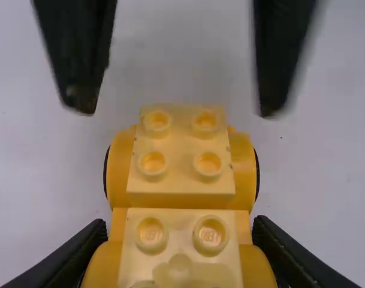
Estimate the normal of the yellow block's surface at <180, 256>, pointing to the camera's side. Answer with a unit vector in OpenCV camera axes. (0.01, -0.55, -0.83)
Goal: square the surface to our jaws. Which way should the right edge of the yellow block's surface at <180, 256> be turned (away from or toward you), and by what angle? 0 deg
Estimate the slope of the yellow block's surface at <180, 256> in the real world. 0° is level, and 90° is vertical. 1 deg
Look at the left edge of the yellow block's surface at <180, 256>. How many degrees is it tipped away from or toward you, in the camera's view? 0 deg
